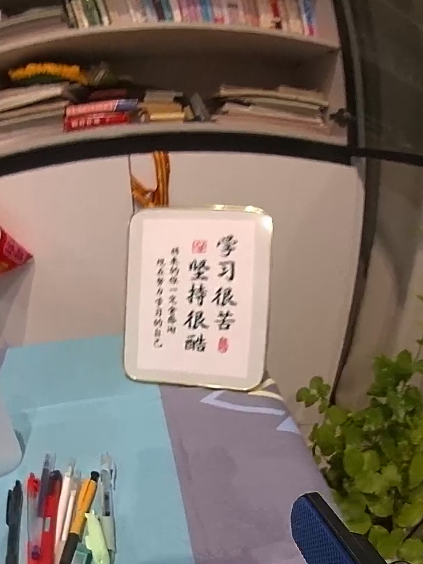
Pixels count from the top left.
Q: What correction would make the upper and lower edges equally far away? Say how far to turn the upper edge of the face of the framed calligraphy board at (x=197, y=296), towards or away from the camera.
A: Turn it 4 degrees towards the camera.
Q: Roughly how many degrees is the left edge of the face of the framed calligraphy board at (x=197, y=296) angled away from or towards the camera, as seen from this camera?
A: 7 degrees away.
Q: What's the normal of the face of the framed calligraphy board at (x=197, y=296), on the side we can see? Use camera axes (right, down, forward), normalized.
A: (-0.09, -0.11, -0.99)
